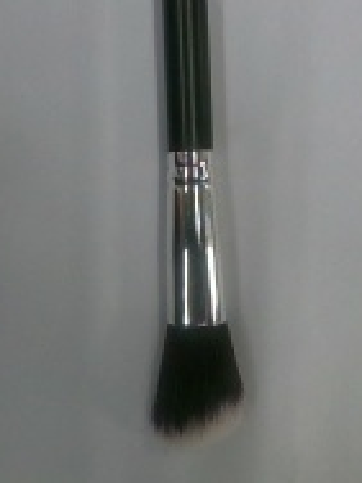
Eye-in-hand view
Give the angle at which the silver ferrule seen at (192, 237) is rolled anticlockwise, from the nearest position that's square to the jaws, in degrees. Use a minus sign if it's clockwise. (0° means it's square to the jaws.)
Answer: 3
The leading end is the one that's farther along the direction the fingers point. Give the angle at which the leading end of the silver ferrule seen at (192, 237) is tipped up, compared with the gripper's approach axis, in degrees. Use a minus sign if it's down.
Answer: 75
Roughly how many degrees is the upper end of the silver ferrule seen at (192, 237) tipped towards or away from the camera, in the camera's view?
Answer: 5 degrees towards.
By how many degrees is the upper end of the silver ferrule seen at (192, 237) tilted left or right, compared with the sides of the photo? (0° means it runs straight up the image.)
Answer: 3 degrees left.
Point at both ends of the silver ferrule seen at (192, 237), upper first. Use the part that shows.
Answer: (188, 151) and (196, 324)
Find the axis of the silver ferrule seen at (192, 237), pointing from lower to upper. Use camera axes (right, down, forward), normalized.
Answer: (-0.05, -1.00, -0.09)
